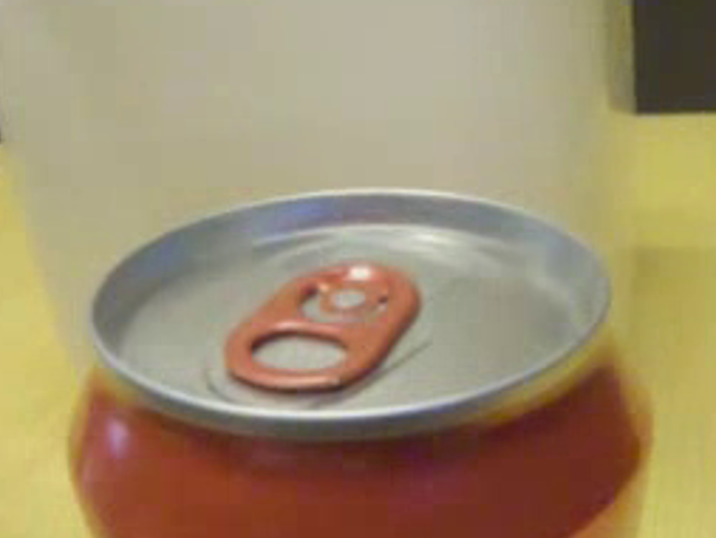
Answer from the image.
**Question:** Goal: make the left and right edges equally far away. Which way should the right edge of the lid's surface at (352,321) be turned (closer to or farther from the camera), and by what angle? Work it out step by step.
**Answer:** Normal (right, down, forward): x=-0.06, y=-0.87, z=-0.50
Result: Turn it 6° farther from the camera

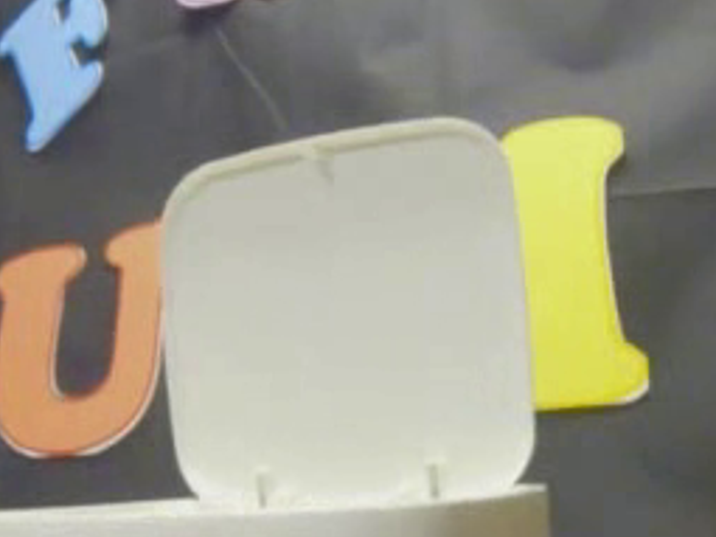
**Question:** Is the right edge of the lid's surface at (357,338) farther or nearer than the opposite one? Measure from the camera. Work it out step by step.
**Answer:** Normal (right, down, forward): x=-0.43, y=-0.20, z=-0.88
Result: Nearer

